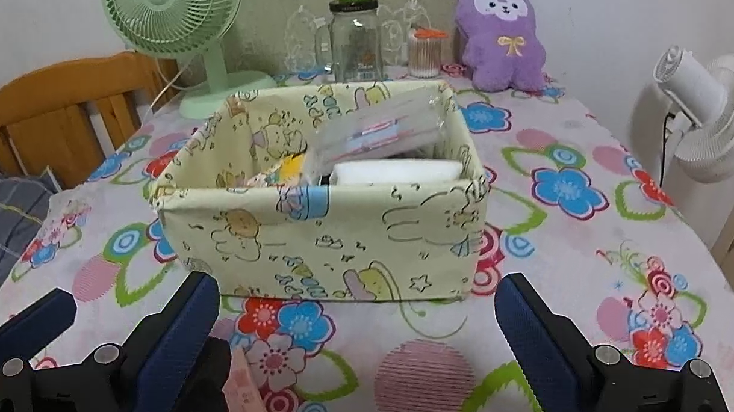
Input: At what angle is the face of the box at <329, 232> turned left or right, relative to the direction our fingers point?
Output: left by 3°
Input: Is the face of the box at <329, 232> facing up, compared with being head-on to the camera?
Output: no
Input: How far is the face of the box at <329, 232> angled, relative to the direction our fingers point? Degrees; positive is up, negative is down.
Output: -21
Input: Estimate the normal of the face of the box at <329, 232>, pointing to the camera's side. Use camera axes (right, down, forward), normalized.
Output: x=-0.02, y=0.65, z=-0.76
